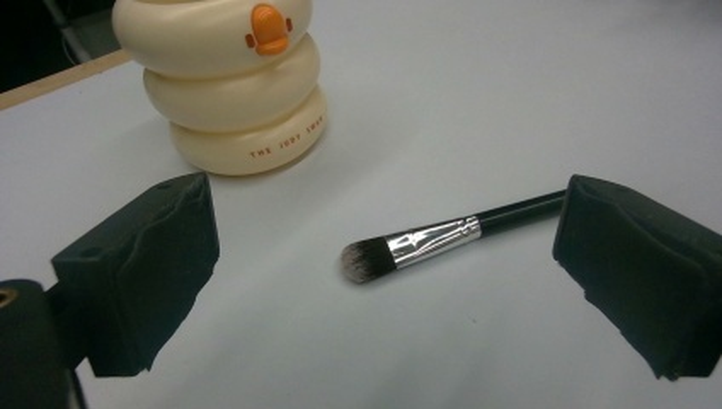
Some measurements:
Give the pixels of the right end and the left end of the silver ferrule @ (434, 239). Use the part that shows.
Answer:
(480, 225) and (390, 253)
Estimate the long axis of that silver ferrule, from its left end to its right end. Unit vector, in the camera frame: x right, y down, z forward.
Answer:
(0.94, -0.25, 0.24)
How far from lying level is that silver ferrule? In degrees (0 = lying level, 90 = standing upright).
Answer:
3 degrees
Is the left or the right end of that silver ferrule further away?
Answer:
Right
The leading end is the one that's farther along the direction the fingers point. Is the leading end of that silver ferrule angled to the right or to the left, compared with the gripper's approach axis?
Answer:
Right
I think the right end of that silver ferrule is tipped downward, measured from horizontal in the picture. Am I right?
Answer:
No
